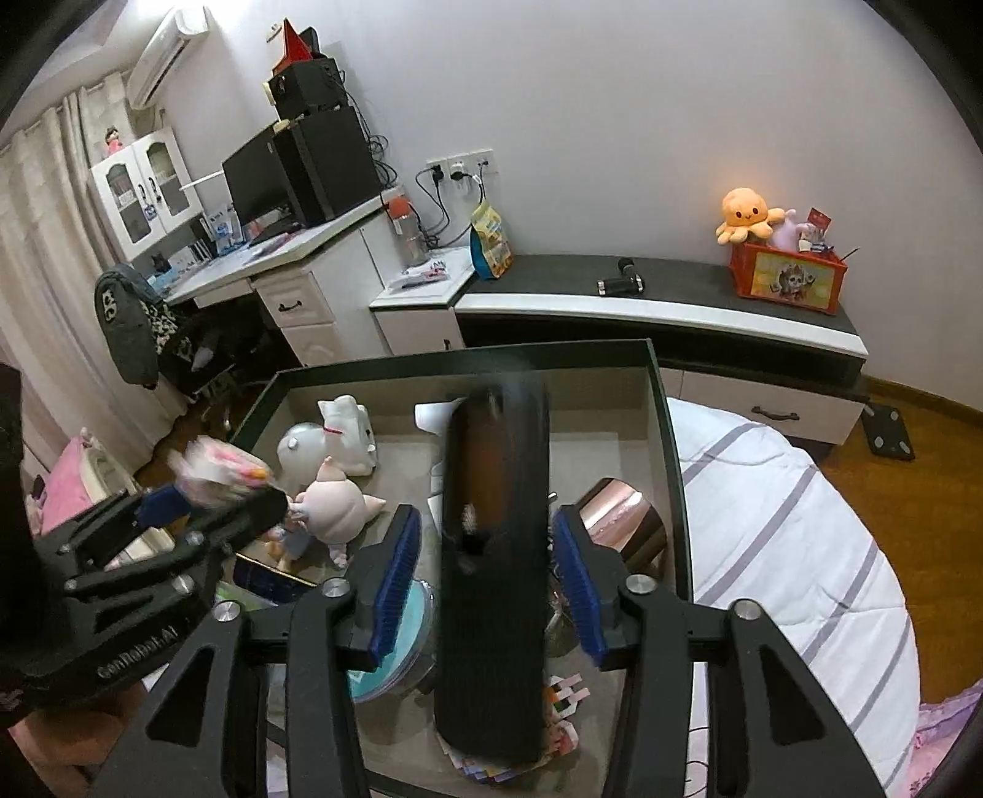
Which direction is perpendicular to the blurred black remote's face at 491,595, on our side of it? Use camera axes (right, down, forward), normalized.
(-0.07, -0.68, -0.73)
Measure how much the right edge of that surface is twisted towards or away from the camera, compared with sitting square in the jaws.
5 degrees towards.
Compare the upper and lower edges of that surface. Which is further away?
Upper.
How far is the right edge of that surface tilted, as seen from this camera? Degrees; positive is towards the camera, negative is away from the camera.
4
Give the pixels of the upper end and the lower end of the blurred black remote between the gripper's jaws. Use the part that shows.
496,369 and 488,766
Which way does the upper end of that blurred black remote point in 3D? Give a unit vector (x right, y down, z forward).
(0.02, -0.74, 0.68)
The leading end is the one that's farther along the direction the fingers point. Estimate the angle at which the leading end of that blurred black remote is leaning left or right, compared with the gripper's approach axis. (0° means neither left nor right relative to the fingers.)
2 degrees right.
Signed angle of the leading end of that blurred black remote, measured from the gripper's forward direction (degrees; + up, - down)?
36
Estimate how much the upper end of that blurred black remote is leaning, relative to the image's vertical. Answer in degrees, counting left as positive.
-1
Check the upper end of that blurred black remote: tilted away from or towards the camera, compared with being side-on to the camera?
Away.
